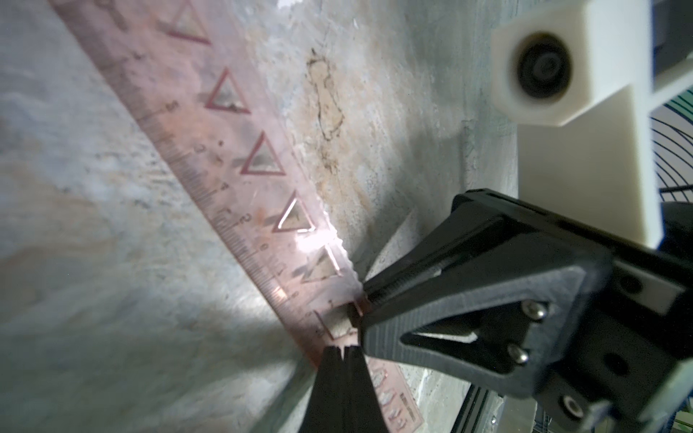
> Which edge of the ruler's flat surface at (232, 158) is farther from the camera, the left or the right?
Right
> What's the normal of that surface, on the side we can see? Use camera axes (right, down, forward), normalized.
[0.71, 0.06, -0.70]
